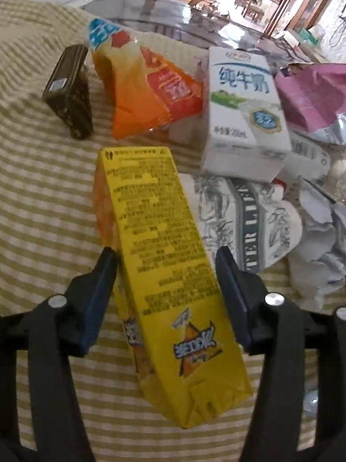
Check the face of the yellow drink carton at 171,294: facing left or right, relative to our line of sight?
right

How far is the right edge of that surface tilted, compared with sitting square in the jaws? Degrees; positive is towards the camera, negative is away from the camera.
-12

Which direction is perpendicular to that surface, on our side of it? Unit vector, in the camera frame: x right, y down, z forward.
[0.24, -0.36, -0.90]

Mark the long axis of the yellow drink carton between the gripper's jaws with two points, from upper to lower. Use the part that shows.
134,141 and 206,424

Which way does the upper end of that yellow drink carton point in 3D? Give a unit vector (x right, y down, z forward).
[-0.24, -0.92, 0.29]

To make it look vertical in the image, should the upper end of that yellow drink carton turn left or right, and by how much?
turn it right by 14 degrees

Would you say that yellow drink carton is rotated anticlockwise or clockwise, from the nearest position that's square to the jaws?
anticlockwise

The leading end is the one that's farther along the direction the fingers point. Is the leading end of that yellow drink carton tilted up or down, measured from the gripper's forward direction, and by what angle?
up by 47 degrees

